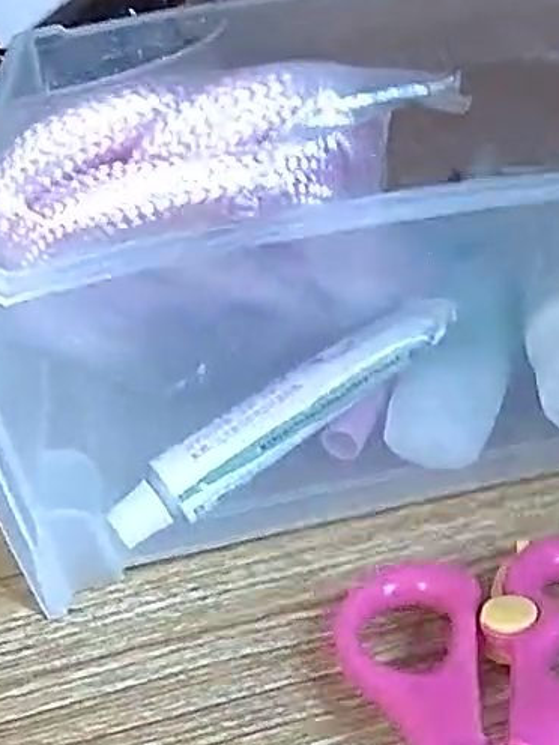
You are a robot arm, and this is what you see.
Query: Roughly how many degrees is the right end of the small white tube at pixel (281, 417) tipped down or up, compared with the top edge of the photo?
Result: 34 deg up
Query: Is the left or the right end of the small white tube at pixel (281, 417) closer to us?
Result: right
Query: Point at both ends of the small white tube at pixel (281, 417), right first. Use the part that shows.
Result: (454, 304) and (113, 536)
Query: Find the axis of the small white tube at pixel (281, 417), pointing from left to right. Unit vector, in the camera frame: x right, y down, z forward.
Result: x=0.79, y=-0.54, z=-0.27
